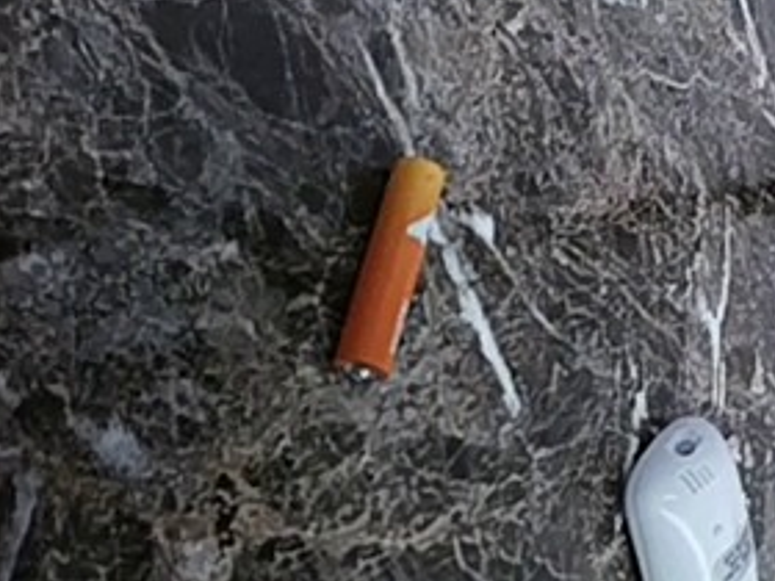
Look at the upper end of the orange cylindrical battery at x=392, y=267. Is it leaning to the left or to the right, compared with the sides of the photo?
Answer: right
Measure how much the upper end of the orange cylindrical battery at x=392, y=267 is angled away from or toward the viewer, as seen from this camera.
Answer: away by 23°
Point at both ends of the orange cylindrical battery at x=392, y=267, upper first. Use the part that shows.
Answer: x=424, y=159 and x=361, y=375
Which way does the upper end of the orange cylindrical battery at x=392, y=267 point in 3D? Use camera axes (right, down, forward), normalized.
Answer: x=0.26, y=-0.89, z=0.37
